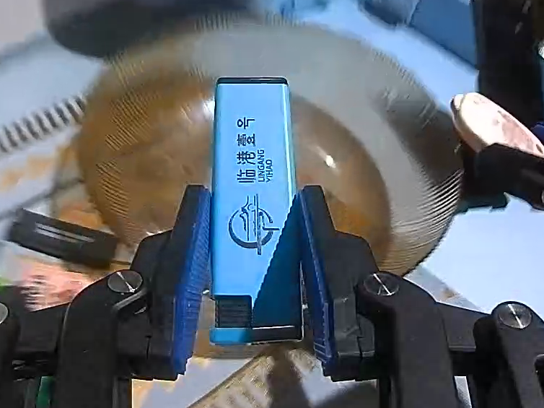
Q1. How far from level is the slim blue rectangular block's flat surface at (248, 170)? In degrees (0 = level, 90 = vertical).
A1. 15 deg

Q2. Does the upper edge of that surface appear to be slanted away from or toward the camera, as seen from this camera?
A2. Away

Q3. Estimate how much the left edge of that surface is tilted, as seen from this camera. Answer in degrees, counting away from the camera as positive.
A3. -4

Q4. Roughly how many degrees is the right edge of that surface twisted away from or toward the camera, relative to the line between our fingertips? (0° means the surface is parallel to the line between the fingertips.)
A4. Away by 3 deg

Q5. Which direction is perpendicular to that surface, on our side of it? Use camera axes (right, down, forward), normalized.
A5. x=0.10, y=-0.36, z=-0.93

